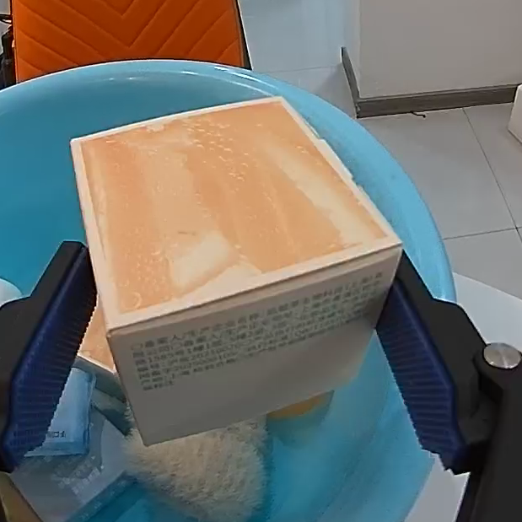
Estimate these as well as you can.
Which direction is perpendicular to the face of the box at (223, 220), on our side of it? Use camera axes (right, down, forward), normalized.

[0.03, -0.62, -0.78]

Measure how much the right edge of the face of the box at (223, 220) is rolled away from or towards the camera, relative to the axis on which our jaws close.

towards by 1°

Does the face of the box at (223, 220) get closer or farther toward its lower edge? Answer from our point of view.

closer

